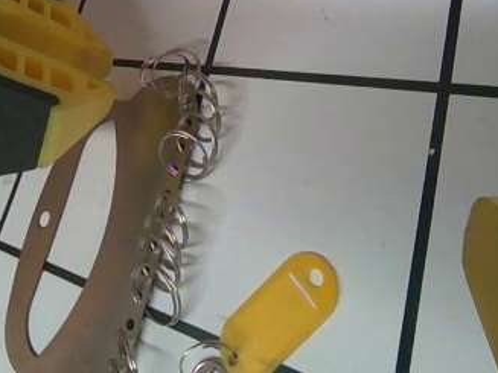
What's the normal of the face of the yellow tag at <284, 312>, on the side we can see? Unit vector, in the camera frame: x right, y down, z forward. (-0.48, -0.25, -0.84)
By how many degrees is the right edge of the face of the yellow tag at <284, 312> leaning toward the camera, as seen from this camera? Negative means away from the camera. 26
